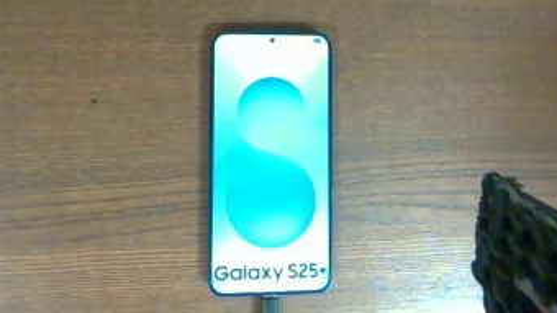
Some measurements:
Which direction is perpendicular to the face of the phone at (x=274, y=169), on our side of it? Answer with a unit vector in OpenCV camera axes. (0.18, 0.16, -0.97)
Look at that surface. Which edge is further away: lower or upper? The lower edge.
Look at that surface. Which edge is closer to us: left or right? The left edge.
